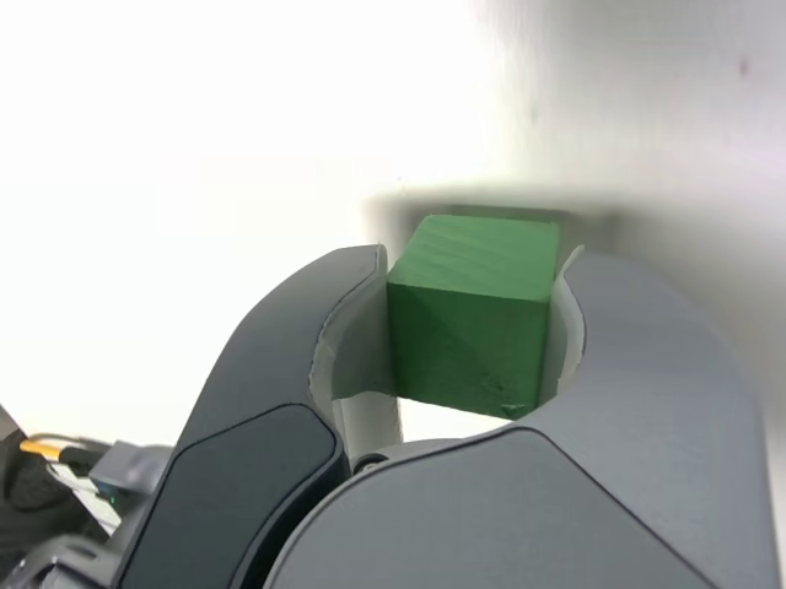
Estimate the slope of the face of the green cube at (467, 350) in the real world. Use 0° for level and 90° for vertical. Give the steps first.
Normal (right, down, forward): x=-0.28, y=0.47, z=-0.84
Up: x=-0.28, y=0.59, z=-0.75
Result: 8 degrees
